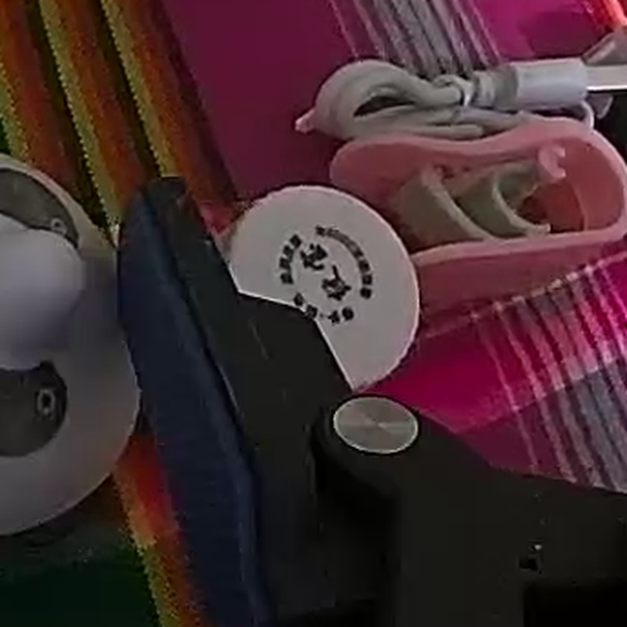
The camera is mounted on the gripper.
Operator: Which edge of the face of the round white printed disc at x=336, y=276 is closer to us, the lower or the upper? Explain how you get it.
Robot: Normal (right, down, forward): [0.49, -0.33, -0.80]
Result: the lower edge
